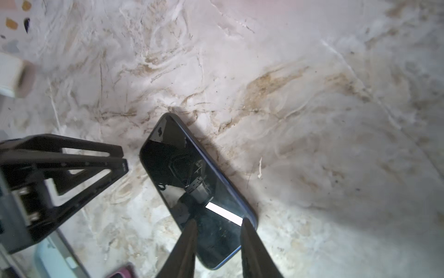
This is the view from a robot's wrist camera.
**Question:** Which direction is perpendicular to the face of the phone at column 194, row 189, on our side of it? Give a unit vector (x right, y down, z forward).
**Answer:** [-0.39, -0.06, -0.92]

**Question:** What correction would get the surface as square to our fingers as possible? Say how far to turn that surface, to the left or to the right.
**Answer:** Turn it 28 degrees right

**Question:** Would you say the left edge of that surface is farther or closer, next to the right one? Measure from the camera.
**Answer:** Farther

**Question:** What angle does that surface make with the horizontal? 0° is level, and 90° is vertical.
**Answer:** 2 degrees

